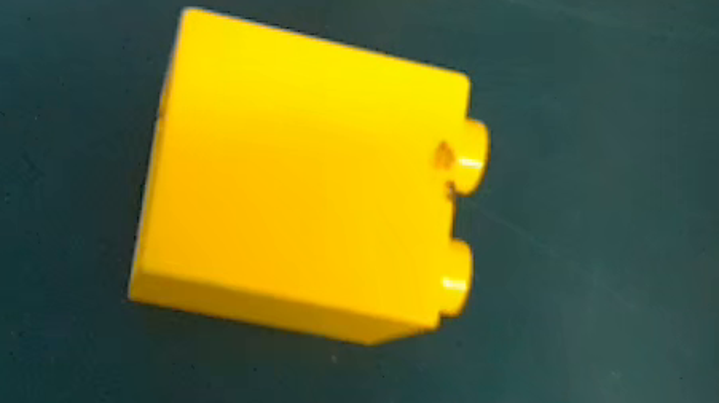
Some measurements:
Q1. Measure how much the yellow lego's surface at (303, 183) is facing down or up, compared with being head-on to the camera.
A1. up by 15°

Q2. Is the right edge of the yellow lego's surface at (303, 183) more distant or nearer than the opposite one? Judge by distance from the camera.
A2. more distant

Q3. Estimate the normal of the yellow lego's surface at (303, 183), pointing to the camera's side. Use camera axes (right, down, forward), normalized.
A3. x=0.28, y=-0.23, z=-0.93

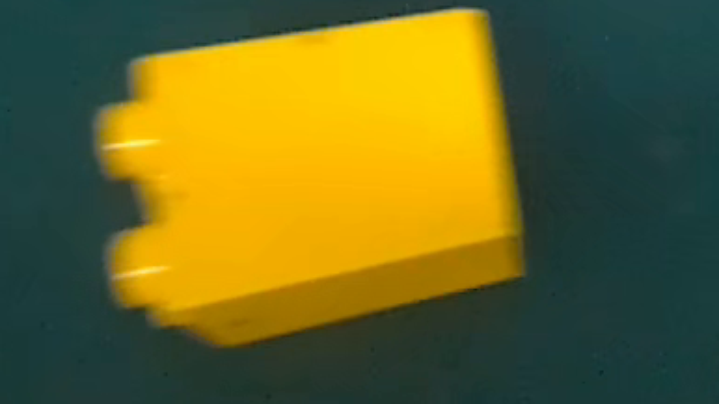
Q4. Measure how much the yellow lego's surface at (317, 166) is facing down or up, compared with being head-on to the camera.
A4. up by 15°

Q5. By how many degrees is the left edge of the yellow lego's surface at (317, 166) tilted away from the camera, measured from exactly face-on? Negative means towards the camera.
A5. 8

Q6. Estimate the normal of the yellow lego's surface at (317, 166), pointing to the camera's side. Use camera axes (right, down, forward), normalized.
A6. x=-0.11, y=-0.24, z=-0.97

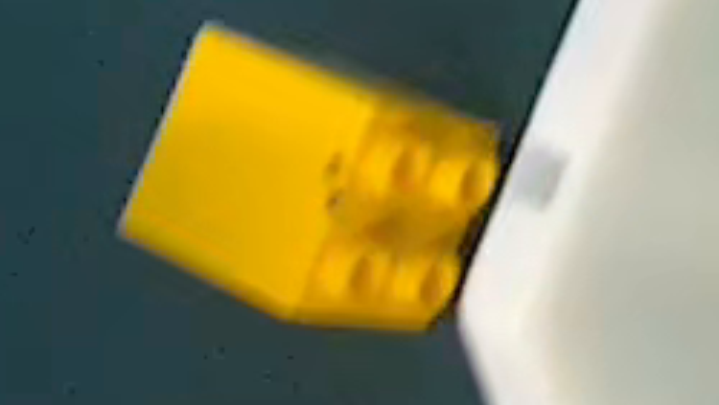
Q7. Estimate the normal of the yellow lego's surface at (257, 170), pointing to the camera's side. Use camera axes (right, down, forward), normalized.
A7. x=-0.60, y=-0.17, z=-0.78

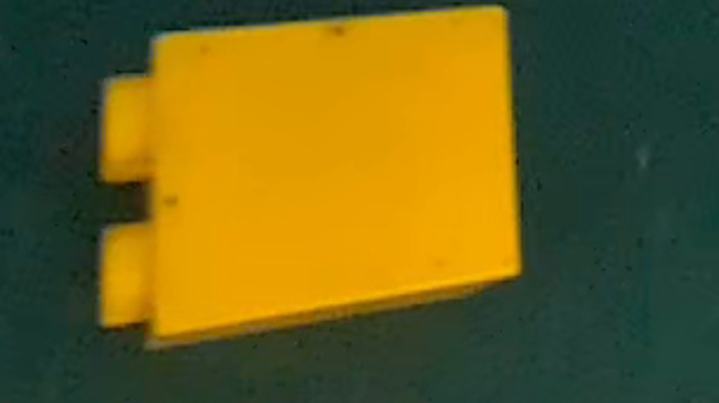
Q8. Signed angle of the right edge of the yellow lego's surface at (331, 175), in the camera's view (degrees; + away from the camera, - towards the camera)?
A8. 7

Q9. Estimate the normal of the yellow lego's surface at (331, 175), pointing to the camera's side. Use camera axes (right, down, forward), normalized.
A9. x=0.13, y=-0.12, z=-0.98

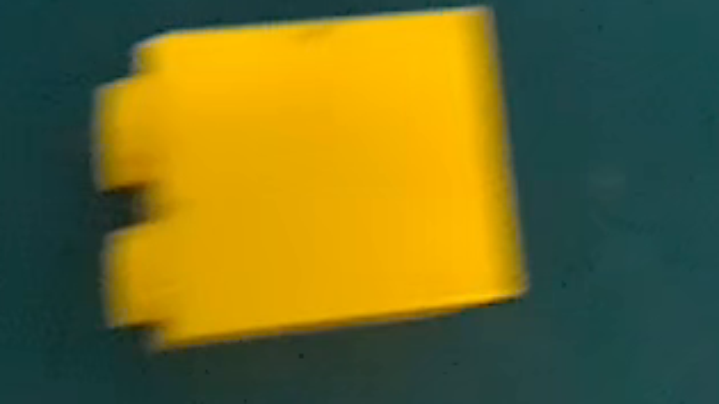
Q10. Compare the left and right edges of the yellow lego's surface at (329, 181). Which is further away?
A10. the right edge

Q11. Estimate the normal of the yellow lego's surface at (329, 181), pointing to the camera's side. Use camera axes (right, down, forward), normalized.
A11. x=0.19, y=-0.12, z=-0.98

